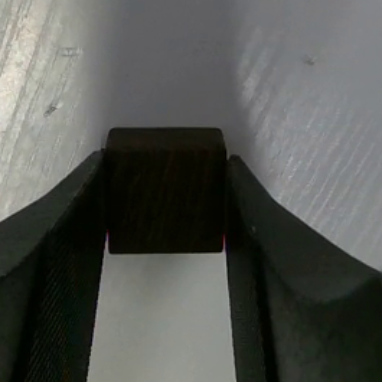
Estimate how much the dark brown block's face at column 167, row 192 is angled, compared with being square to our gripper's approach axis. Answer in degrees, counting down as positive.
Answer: -33
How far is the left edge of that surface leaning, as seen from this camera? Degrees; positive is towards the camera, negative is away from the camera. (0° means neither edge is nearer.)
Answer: 1
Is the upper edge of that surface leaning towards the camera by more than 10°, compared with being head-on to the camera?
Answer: Yes
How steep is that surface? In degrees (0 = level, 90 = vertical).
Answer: 0°
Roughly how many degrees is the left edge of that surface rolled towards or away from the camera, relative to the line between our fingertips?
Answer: Towards the camera by 4°
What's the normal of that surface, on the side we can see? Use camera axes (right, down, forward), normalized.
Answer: [0.06, 0.46, -0.89]
